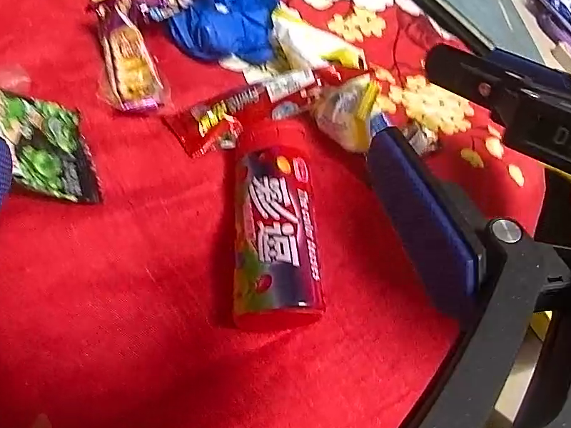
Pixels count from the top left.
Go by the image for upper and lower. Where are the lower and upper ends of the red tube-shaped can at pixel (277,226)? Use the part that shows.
(280,329) and (270,122)

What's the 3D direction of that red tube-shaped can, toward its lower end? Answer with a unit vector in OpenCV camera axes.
[0.08, 0.86, -0.50]

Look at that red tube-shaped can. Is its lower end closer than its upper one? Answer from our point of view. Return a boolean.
true

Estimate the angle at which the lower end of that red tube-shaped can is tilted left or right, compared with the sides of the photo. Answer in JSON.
{"direction": "right", "degrees": 3}

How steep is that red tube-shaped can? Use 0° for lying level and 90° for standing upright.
2°

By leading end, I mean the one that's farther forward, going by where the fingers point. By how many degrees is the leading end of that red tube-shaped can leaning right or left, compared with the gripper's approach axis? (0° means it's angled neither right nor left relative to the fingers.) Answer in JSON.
{"direction": "right", "degrees": 5}

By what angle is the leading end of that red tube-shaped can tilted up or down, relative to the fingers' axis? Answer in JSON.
{"direction": "up", "degrees": 19}

